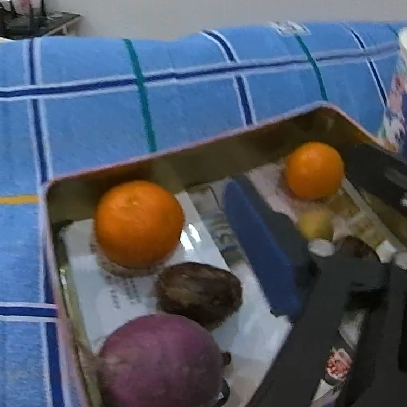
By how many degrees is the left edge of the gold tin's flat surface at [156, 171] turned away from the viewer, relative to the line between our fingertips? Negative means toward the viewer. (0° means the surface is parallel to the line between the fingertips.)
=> -15
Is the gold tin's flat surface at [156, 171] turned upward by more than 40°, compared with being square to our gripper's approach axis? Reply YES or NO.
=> NO
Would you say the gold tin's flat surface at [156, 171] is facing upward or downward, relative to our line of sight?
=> Down
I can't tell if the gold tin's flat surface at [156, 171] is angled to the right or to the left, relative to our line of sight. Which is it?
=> Right
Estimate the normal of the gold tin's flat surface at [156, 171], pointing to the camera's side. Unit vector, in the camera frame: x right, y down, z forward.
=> [0.47, 0.74, -0.48]
